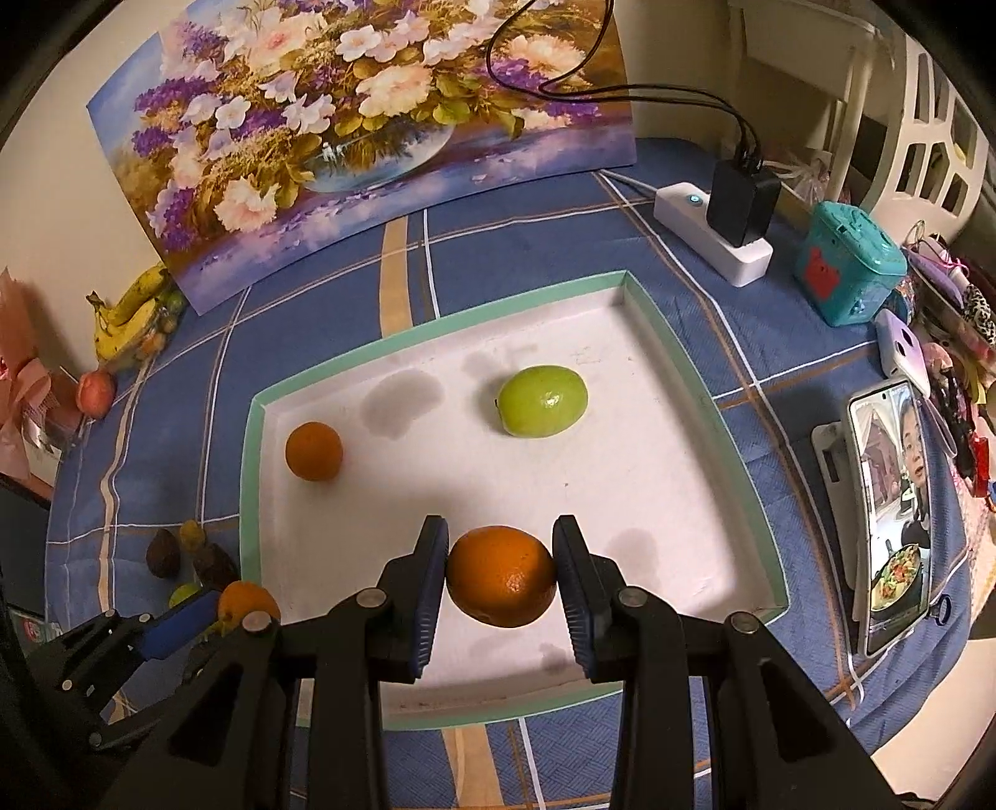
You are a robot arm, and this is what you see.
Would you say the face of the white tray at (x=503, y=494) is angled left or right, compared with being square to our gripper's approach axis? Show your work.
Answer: Normal (right, down, forward): (-0.18, -0.48, -0.86)
Fingers: (-0.01, -0.20, 0.98)
Result: Left.
